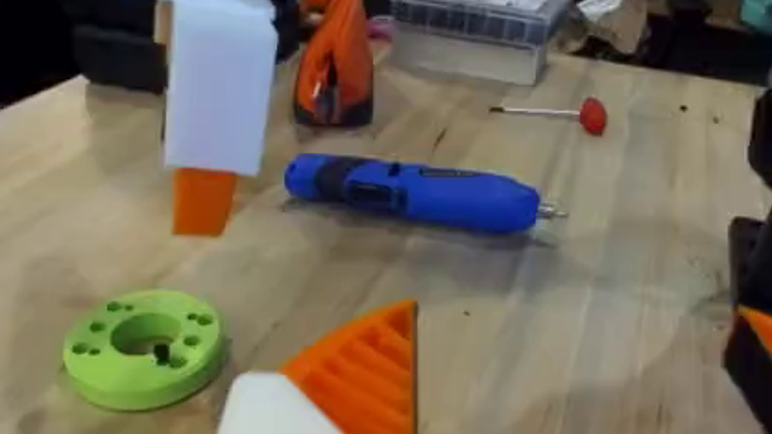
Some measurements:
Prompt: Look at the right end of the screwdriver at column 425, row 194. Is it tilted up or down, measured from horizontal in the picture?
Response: down

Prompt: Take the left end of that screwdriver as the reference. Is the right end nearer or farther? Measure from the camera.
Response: nearer

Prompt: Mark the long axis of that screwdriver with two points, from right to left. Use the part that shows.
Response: column 566, row 214 and column 285, row 173

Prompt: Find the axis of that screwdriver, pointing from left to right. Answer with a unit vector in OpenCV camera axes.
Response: (0.96, 0.15, -0.25)

